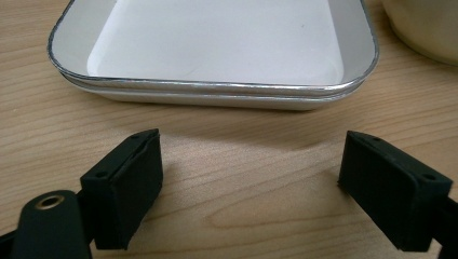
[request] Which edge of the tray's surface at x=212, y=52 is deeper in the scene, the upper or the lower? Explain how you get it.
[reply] Normal (right, down, forward): (0.00, -0.46, -0.89)
Result: the upper edge
